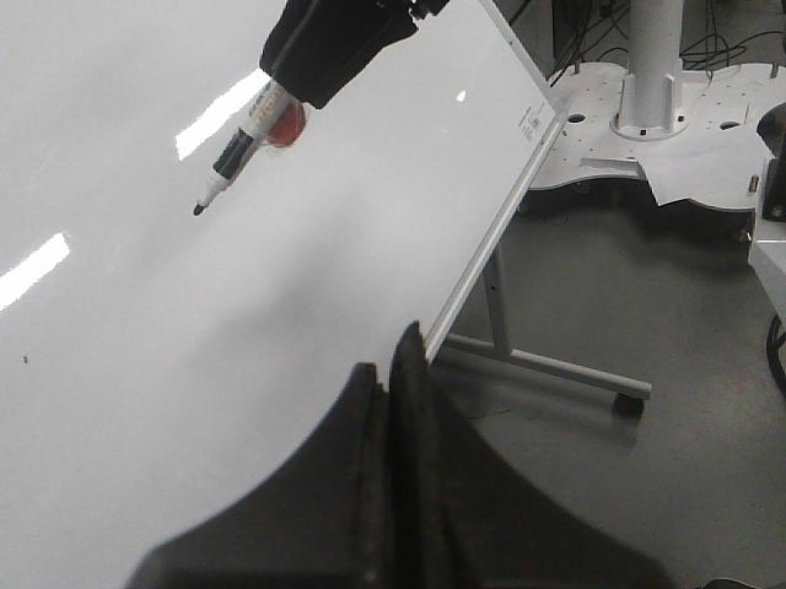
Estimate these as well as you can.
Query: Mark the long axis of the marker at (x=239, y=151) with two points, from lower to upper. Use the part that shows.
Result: (x=195, y=215) and (x=282, y=87)
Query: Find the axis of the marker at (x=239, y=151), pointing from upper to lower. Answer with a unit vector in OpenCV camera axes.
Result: x=-0.61, y=0.70, z=0.37
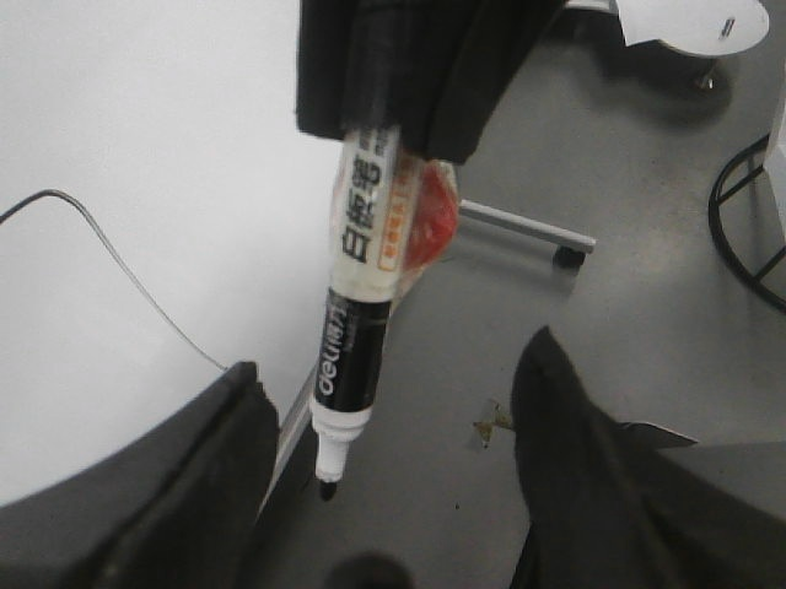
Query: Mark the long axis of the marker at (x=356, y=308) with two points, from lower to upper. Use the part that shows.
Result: (x=327, y=500) and (x=383, y=126)
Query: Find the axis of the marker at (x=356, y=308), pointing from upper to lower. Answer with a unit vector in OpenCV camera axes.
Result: x=-0.16, y=0.90, z=0.40
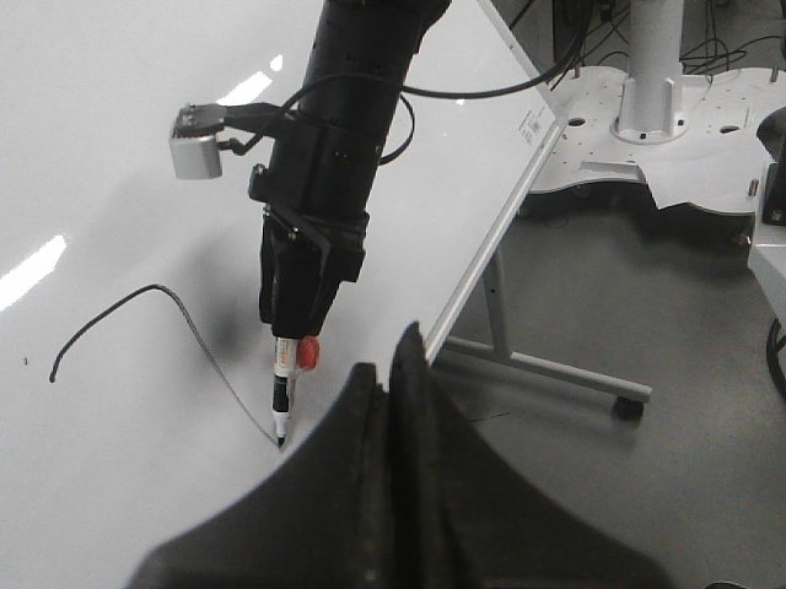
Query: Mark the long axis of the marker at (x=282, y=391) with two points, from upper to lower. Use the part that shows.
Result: (x=287, y=338) and (x=277, y=447)
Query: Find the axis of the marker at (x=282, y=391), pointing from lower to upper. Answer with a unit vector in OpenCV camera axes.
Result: x=0.16, y=-0.81, z=-0.57
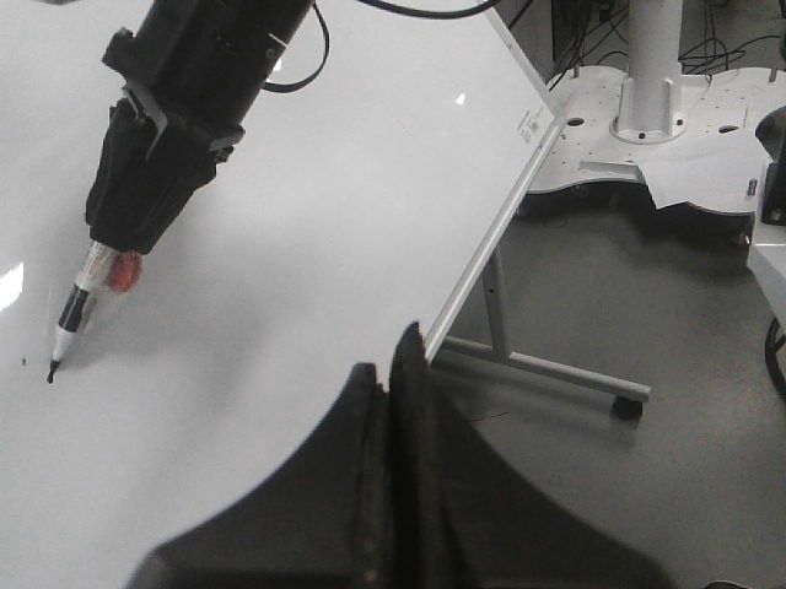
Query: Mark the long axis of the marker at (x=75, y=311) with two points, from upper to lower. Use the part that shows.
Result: (x=104, y=245) and (x=45, y=382)
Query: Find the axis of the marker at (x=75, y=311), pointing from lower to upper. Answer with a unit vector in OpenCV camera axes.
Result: x=0.50, y=-0.80, z=-0.33
